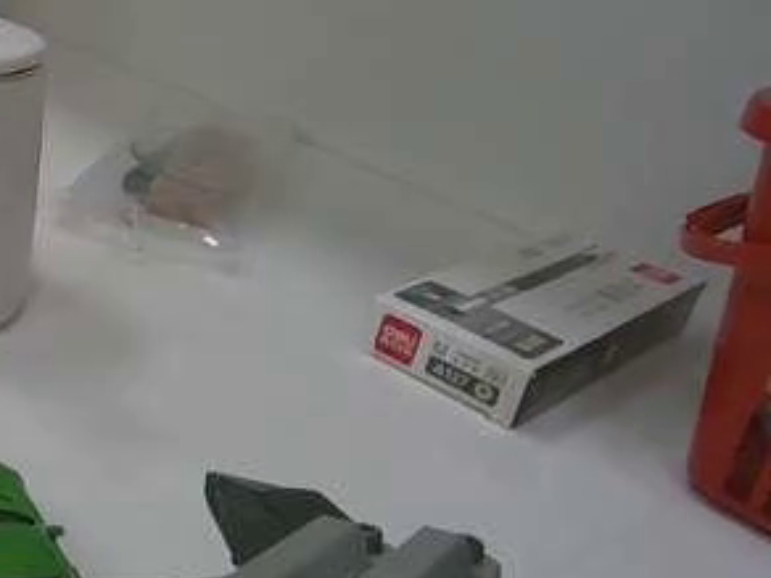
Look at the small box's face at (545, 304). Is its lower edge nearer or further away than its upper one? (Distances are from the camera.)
nearer
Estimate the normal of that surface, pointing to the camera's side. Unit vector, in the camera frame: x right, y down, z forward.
x=0.27, y=-0.88, z=-0.38
